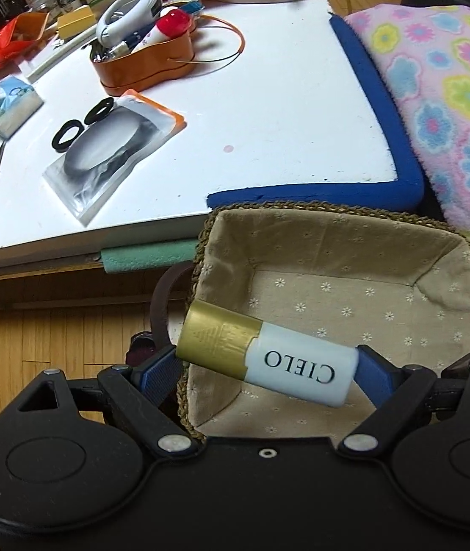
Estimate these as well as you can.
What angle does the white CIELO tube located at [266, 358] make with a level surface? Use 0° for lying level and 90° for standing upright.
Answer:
2°
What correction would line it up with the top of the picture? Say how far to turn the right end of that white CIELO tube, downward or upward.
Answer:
Turn it up by 18°
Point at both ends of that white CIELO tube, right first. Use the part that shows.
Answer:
[351, 384] and [182, 327]
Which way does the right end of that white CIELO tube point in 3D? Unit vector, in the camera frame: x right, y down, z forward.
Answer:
(0.93, 0.31, -0.18)
